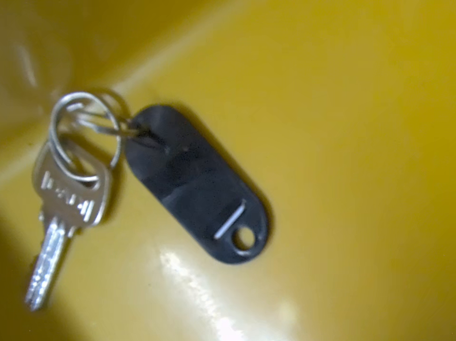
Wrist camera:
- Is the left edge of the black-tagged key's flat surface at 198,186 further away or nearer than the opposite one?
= further away
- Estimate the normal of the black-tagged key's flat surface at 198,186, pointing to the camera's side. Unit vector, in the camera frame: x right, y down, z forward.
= x=-0.40, y=-0.11, z=-0.91
